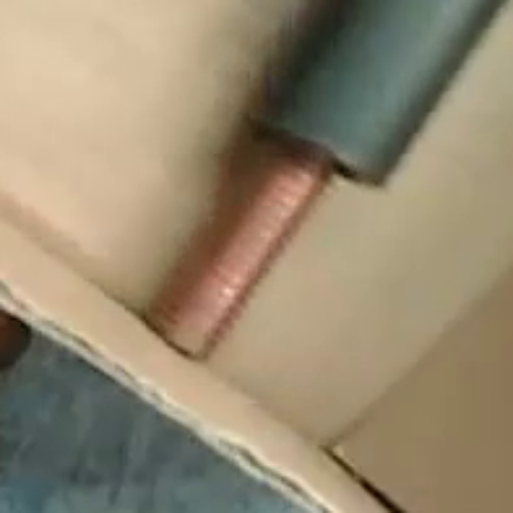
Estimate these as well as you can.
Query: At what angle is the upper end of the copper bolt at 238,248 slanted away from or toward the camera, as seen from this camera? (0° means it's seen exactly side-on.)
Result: 0 degrees
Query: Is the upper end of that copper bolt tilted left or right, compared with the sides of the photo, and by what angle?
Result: right by 35 degrees
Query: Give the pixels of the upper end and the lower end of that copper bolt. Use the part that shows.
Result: 309,147 and 171,345
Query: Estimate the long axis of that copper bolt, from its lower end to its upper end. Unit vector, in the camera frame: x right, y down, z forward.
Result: [0.54, -0.84, 0.00]
